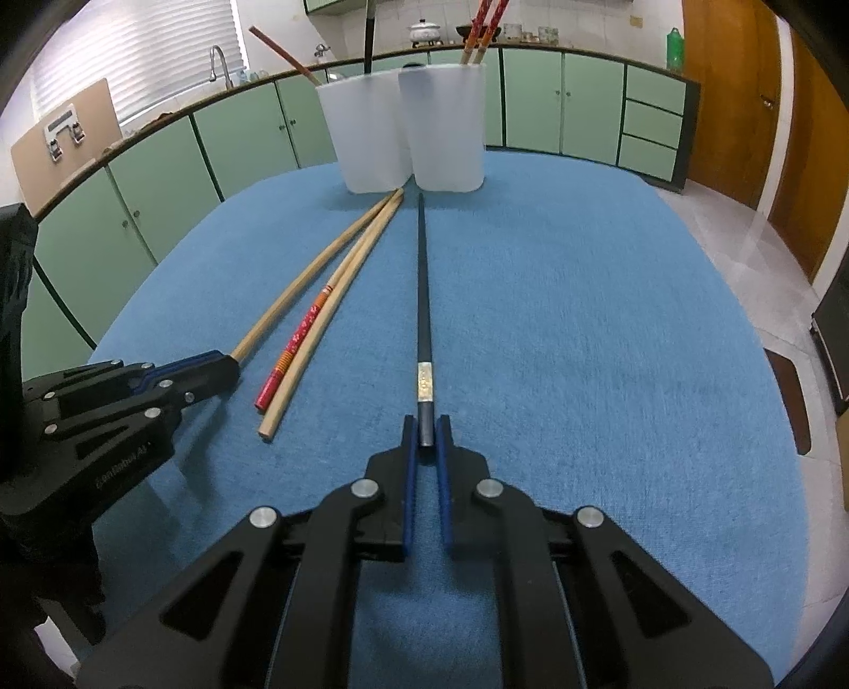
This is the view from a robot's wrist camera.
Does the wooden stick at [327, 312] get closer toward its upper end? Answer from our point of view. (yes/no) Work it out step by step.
Ends: upper [403, 190]; lower [264, 439]
Axis, lower to upper (right, down, forward): (0.22, -0.76, 0.61)
Result: No.
